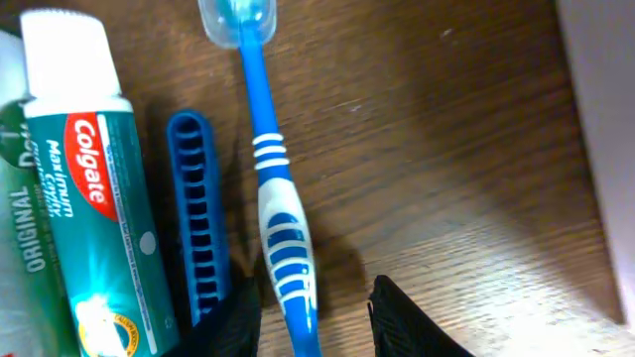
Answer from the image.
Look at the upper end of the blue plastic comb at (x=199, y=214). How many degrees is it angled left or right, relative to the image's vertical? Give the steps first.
Ends: upper (x=184, y=111); lower (x=215, y=320)
Result: left by 8 deg
